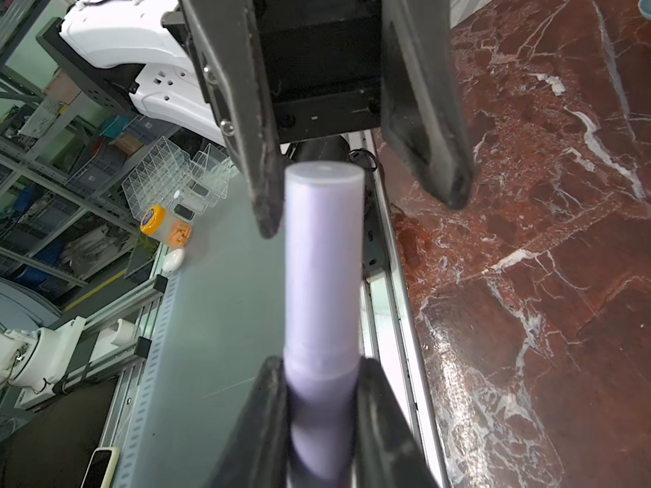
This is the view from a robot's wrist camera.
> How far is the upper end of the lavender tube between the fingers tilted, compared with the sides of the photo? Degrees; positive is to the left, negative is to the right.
0
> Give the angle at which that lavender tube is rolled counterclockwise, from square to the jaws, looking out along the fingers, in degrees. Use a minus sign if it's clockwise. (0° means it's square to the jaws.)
1
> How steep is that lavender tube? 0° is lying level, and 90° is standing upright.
39°
